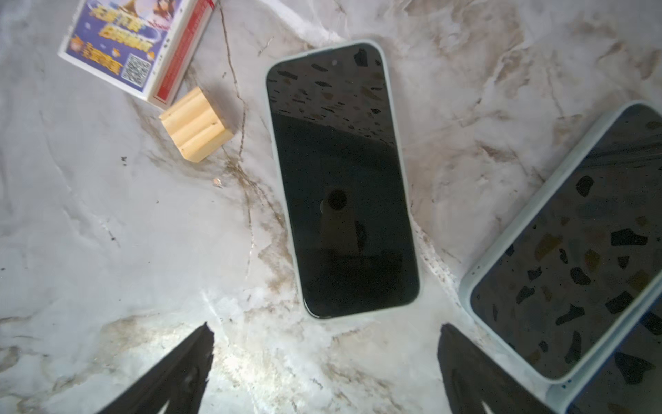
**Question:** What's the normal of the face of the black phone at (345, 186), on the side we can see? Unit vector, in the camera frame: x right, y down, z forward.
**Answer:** [-0.02, 0.02, -1.00]

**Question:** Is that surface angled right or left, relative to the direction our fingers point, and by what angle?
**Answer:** Left by 3 degrees.

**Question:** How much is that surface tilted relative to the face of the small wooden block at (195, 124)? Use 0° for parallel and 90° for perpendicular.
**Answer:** 0 degrees.

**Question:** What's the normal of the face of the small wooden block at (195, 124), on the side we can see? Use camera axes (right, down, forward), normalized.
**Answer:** [-0.03, 0.02, -1.00]

